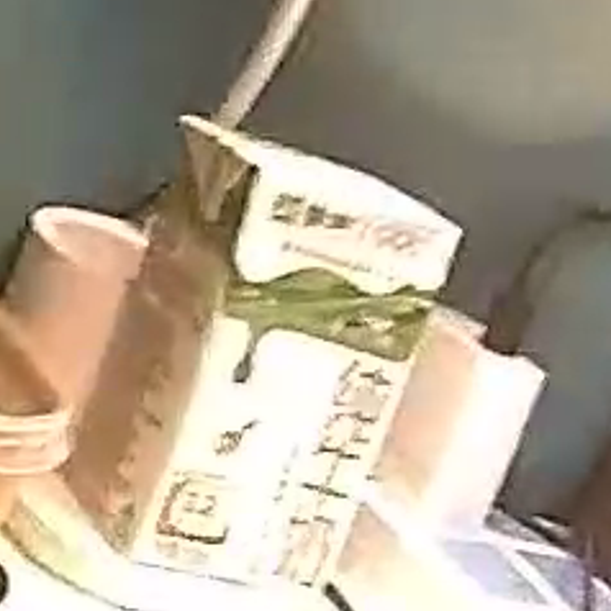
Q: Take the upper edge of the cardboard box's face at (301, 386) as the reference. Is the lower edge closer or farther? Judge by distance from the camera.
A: Farther
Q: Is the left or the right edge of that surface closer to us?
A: Left
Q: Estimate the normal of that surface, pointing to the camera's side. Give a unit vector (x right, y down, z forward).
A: (0.51, 0.32, -0.80)
